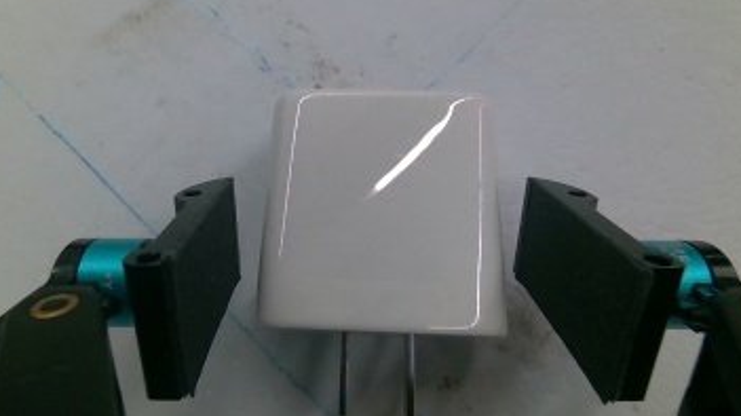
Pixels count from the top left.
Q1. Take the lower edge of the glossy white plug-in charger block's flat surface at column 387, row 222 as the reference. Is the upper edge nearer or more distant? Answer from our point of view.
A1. More distant

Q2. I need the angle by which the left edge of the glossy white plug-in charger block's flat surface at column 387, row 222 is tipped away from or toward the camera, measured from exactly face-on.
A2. 0°

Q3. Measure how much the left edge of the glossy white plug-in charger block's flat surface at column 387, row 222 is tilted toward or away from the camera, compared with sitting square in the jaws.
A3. 6° away

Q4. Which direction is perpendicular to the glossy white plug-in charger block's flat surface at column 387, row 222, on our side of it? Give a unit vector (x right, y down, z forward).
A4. (-0.03, -0.28, -0.96)

